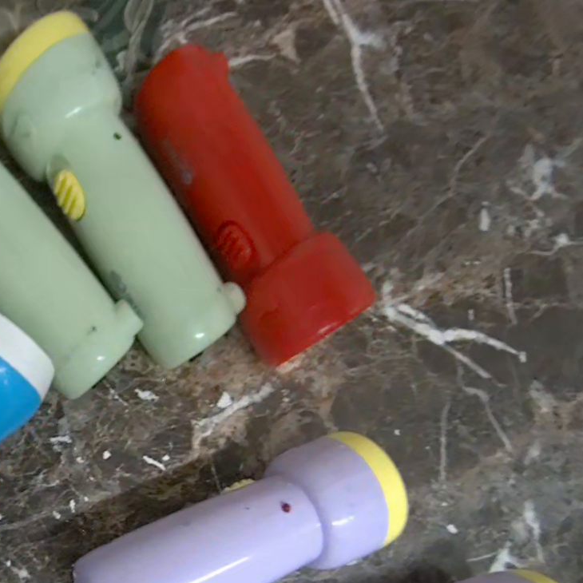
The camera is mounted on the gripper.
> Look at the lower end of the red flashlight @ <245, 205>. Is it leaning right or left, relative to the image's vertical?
right
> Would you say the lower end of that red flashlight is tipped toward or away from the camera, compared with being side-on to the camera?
toward
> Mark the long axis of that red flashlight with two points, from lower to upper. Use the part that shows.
<322, 339> and <162, 59>
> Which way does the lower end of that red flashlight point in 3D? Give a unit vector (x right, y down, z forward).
(0.52, 0.84, -0.13)
